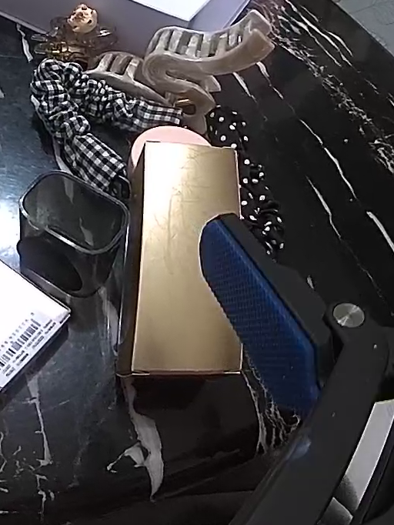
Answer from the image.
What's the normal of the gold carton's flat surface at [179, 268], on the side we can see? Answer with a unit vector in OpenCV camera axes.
x=0.29, y=-0.27, z=-0.92
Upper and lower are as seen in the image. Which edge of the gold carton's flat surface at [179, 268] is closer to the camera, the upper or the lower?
Lower.
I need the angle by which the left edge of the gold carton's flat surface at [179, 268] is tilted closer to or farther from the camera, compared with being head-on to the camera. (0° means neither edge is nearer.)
Closer by 15°.
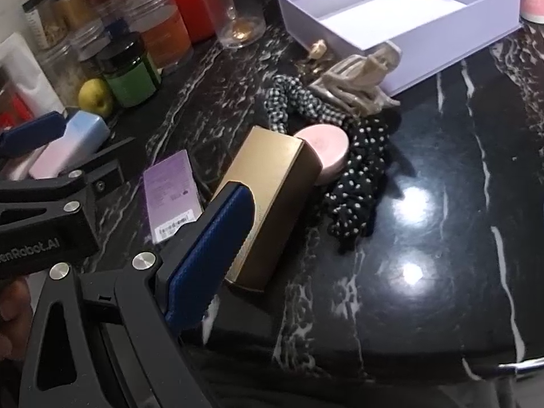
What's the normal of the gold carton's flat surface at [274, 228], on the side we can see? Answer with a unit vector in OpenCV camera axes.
x=0.75, y=0.30, z=-0.58
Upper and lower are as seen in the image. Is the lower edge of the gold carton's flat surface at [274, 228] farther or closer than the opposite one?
Farther.
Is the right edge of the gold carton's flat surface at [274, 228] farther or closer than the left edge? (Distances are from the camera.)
Farther.
